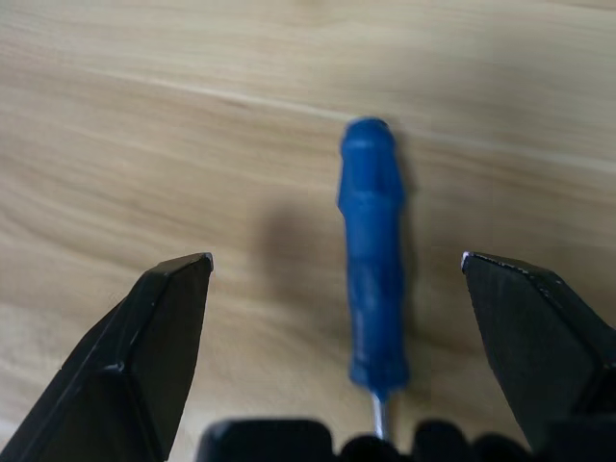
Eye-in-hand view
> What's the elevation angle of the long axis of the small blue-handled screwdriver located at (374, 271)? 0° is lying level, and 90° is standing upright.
5 degrees
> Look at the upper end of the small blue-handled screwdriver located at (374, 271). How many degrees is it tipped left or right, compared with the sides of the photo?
3 degrees left
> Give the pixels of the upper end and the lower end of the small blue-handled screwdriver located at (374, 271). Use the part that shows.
(367, 118) and (381, 438)
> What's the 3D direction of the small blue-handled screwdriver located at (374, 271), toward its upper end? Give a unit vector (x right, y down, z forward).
(-0.01, -0.98, 0.20)
